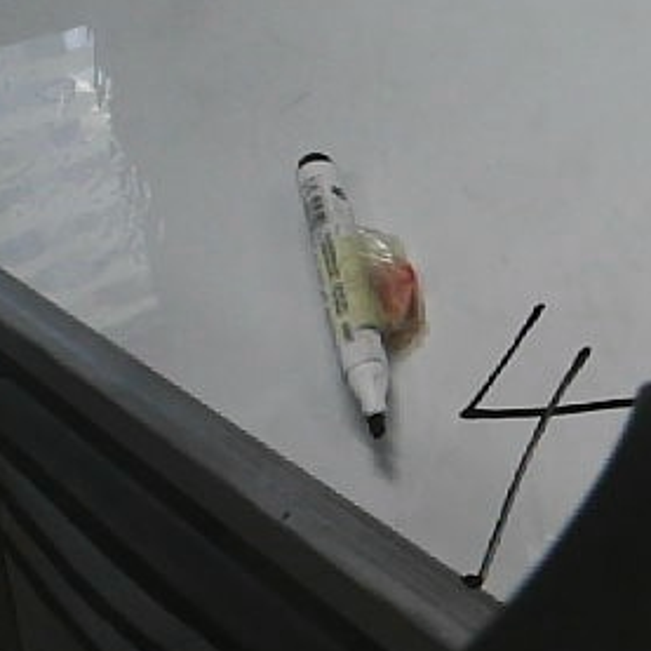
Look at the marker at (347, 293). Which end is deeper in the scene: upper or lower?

the upper end

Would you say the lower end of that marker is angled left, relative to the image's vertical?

nope

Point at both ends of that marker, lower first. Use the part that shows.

(382, 436) and (313, 152)

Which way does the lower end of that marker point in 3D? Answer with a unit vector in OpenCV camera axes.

x=0.19, y=0.79, z=-0.59

